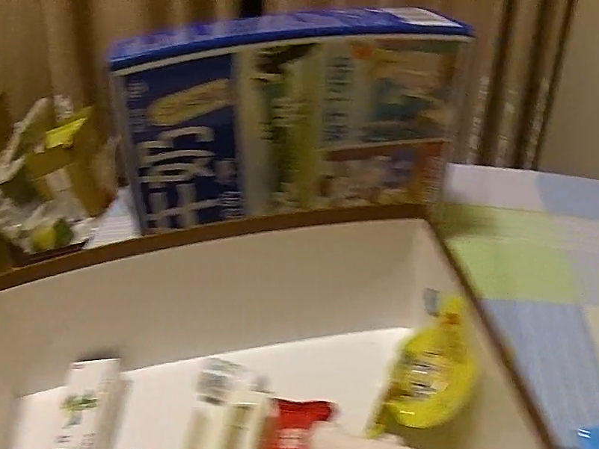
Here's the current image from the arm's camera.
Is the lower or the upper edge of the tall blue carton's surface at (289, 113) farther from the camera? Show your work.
Normal (right, down, forward): [0.25, 0.50, -0.83]
Result: The lower edge.
